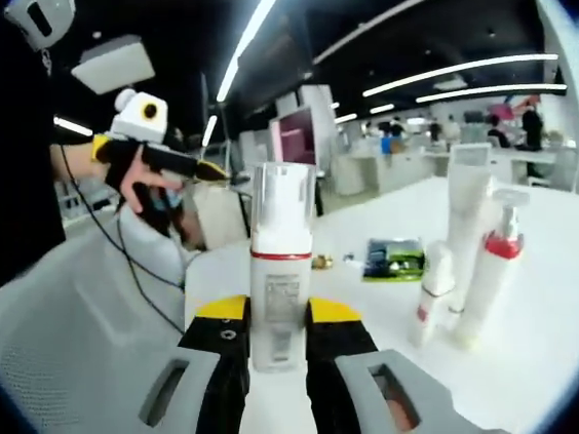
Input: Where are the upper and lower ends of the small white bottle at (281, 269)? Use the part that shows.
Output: (284, 163) and (277, 372)
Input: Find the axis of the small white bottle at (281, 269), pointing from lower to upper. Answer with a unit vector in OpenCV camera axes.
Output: [0.03, -0.99, -0.14]
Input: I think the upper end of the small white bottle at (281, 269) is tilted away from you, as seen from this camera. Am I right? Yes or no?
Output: No.
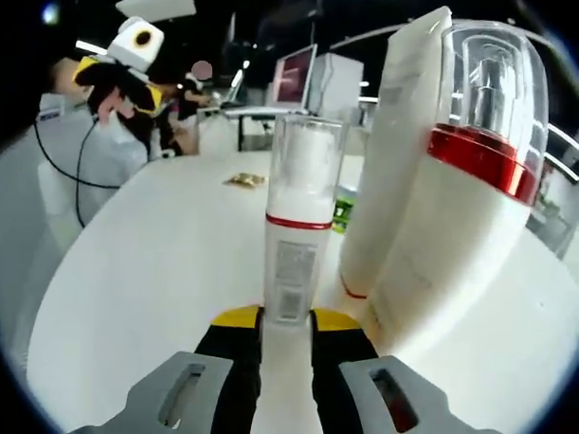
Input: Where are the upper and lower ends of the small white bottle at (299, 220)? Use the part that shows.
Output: (313, 117) and (283, 323)
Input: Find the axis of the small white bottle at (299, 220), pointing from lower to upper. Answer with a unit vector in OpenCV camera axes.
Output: [0.12, -0.92, -0.37]
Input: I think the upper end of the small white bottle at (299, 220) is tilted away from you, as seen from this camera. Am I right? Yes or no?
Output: No.
